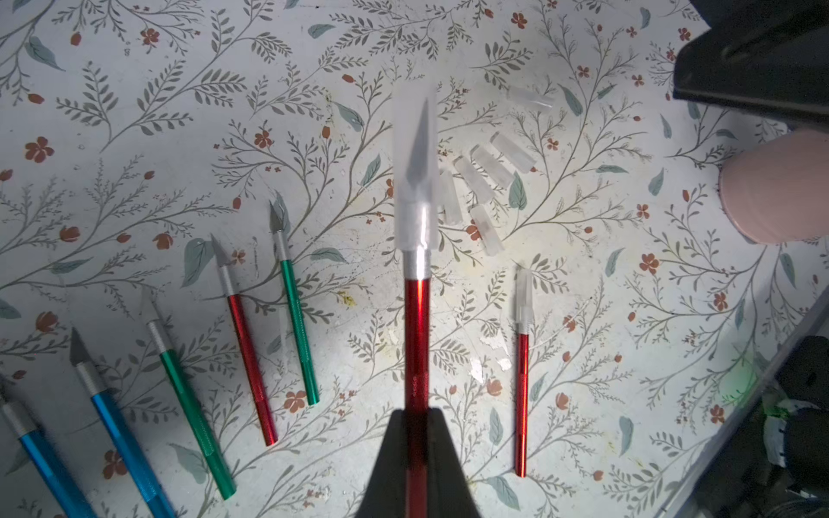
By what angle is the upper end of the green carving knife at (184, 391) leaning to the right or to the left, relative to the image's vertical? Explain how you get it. Ends: upper (138, 289); lower (230, 496)
Result: 24 deg left.
